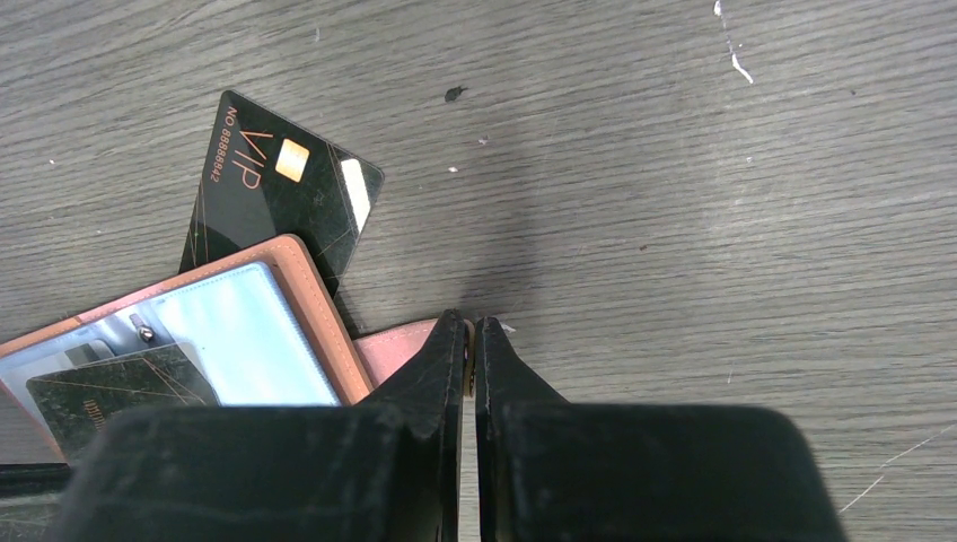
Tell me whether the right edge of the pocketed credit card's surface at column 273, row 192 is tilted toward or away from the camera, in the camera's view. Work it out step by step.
Normal (right, down, forward): x=-0.18, y=0.36, z=-0.92
Result: Toward.
